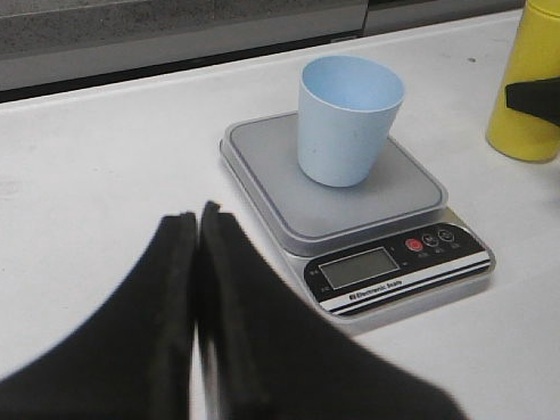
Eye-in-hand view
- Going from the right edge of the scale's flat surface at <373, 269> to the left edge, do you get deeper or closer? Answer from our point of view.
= closer
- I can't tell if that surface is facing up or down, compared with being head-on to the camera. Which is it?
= up
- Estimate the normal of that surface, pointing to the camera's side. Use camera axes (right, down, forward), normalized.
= [0.19, -0.62, -0.76]
